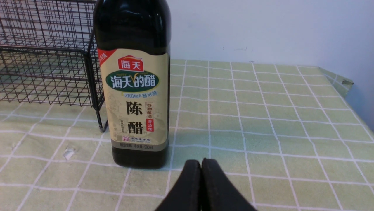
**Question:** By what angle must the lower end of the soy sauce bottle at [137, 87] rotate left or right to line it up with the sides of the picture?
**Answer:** Turn it left by 5 deg

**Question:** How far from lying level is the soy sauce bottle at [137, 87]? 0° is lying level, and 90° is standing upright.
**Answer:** 88 deg

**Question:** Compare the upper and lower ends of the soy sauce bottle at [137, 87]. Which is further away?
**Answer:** Lower

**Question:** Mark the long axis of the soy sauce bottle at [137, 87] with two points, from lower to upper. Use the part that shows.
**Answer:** [145, 169] and [129, 0]

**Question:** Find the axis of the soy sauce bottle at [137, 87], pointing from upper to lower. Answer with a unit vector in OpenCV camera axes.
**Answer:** x=-0.03, y=0.81, z=0.58

